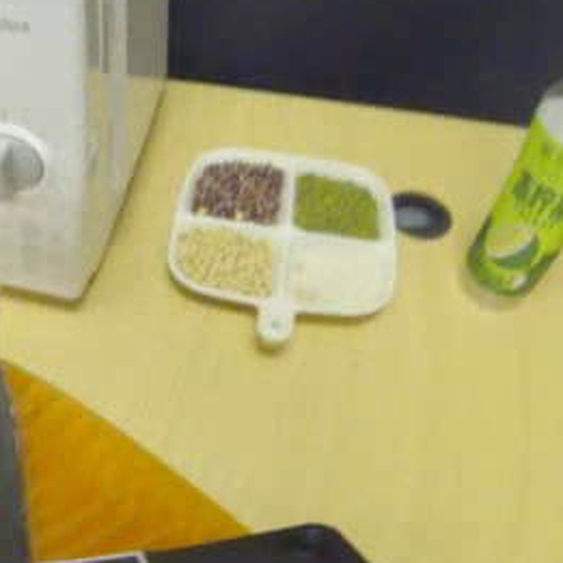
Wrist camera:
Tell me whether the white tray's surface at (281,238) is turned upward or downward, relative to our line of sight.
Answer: Up
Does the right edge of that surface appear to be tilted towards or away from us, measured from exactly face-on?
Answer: Away
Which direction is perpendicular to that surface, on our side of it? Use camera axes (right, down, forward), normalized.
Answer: (0.22, -0.64, -0.73)
